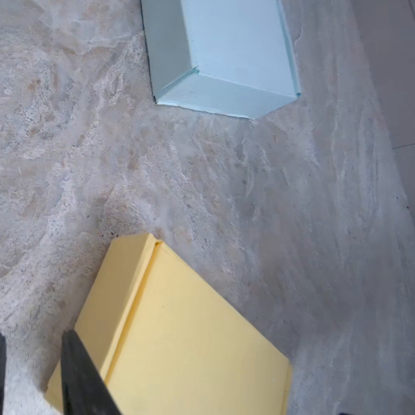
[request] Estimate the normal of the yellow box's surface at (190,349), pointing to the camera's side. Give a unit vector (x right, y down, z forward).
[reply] (0.82, -0.15, -0.55)
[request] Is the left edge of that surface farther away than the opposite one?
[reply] no
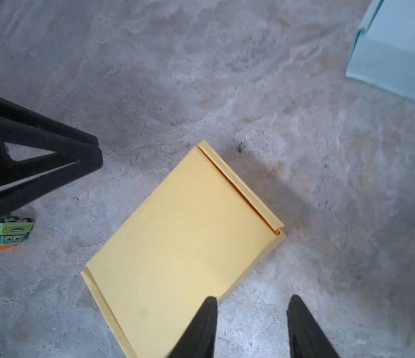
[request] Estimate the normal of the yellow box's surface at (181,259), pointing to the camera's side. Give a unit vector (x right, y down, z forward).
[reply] (-0.38, -0.25, -0.89)
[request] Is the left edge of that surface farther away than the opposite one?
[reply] yes
